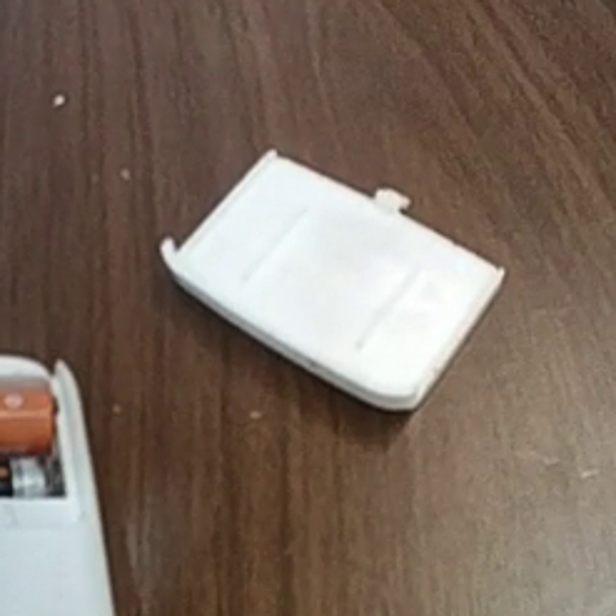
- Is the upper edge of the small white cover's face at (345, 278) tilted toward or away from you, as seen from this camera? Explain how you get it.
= Normal (right, down, forward): x=0.00, y=-0.61, z=-0.79
Result: Away from me
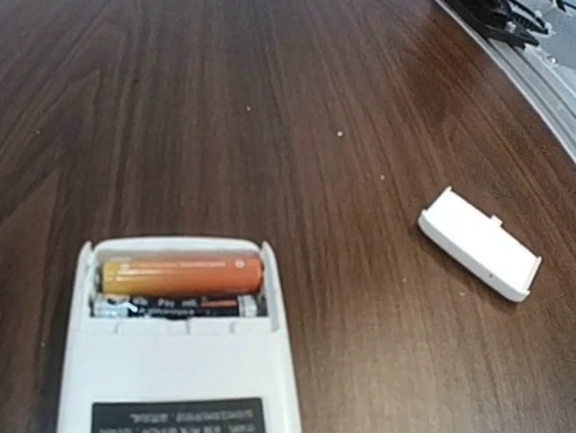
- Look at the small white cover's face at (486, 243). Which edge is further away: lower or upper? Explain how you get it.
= Normal (right, down, forward): x=0.23, y=-0.72, z=-0.66
Result: The upper edge
